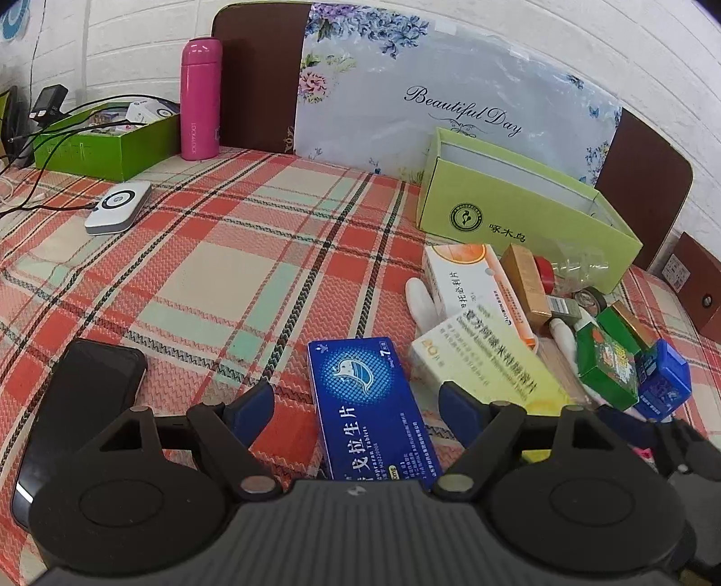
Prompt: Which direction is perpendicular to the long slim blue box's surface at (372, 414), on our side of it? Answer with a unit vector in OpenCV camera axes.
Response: x=0.15, y=-0.75, z=-0.64

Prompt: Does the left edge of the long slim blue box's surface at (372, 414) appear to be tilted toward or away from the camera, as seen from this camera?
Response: Toward.

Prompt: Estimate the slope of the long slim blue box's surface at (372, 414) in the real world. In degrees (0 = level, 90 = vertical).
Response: 3 degrees.

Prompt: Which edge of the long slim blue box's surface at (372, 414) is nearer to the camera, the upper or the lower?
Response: The lower edge.

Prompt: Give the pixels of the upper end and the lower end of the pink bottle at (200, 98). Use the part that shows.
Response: (204, 37) and (200, 159)

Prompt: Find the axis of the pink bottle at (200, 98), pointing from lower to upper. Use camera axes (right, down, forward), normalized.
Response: x=0.15, y=-0.78, z=-0.61

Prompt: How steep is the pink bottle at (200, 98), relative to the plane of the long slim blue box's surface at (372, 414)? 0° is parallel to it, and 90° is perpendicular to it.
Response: 88 degrees.

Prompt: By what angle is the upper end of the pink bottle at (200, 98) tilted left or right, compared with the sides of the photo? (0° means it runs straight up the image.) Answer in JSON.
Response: {"direction": "right", "degrees": 2}

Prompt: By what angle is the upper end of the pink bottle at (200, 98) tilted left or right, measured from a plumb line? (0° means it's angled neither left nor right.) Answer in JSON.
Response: {"direction": "none", "degrees": 0}

